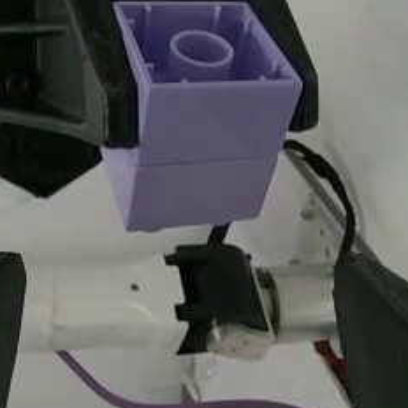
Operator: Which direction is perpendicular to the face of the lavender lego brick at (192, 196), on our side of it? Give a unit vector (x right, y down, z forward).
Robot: [0.24, 0.74, -0.63]
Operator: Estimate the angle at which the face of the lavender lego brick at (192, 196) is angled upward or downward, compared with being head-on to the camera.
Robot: 49° down
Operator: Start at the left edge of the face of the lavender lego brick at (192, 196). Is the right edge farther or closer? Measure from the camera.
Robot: Farther
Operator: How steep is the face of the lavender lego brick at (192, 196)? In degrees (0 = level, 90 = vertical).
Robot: 89°
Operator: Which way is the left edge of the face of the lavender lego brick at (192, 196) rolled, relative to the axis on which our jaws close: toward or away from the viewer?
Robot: Toward
